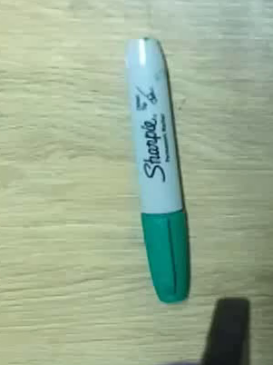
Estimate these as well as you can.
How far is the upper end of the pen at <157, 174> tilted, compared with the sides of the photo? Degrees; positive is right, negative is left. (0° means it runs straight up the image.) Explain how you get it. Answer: Ends: upper <141, 37>; lower <172, 302>
Result: -7
